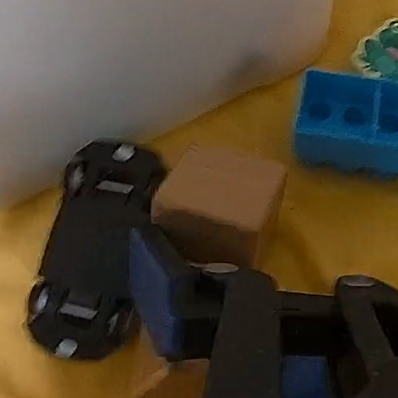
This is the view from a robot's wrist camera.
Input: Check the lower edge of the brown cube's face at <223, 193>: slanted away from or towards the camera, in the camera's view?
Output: towards
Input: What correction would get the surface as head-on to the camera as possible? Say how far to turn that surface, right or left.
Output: turn it left by 5 deg
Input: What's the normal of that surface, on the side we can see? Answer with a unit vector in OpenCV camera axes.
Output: x=0.04, y=-0.67, z=-0.75
